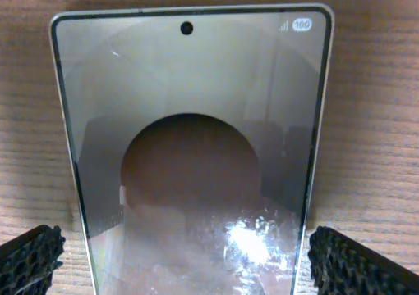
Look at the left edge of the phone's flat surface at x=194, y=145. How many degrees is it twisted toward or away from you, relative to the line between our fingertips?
2° away from me
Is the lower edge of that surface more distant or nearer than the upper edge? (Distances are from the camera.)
More distant
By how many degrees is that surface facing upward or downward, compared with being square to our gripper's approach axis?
8° upward
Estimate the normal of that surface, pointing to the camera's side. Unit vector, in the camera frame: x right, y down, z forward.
[0.04, 0.31, -0.95]
